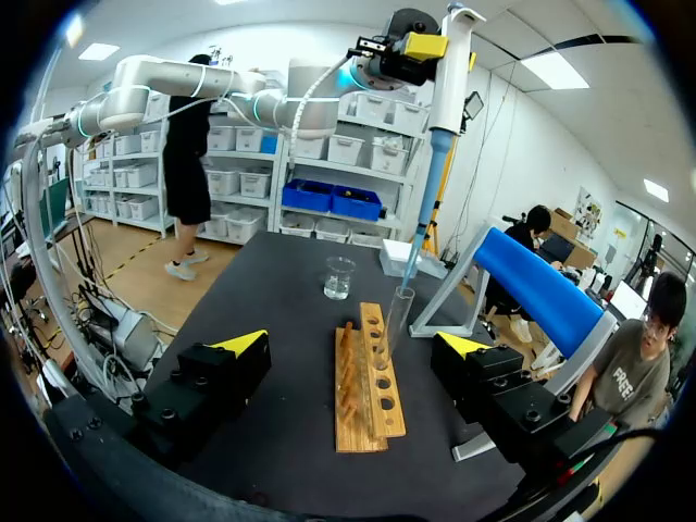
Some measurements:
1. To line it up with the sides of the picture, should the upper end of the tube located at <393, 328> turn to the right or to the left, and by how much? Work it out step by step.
Ends: upper <406, 286>; lower <378, 369>
Result: Turn it left by 19°
